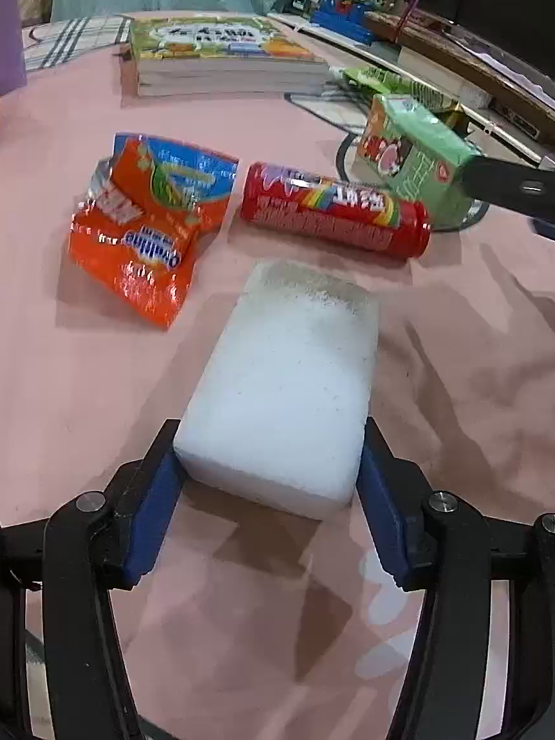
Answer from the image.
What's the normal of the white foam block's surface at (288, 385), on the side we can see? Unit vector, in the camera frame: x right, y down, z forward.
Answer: [0.11, -0.53, -0.84]
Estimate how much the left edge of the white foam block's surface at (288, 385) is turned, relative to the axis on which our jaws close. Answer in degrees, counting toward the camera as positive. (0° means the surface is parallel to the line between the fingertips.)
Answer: 4
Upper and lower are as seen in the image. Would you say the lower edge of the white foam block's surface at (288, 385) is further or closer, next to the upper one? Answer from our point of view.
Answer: Closer.
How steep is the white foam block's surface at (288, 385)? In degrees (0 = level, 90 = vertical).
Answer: 6°.
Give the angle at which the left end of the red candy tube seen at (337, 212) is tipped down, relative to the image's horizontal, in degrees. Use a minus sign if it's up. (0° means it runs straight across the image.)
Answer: -14
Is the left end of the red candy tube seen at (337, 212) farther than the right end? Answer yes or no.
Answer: No.
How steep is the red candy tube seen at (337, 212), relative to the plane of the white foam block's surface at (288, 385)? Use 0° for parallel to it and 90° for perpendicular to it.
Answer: 6°.
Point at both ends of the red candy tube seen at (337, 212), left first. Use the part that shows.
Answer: (243, 191) and (429, 237)
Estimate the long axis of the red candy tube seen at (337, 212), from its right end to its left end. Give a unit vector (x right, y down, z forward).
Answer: [-0.97, -0.17, -0.14]
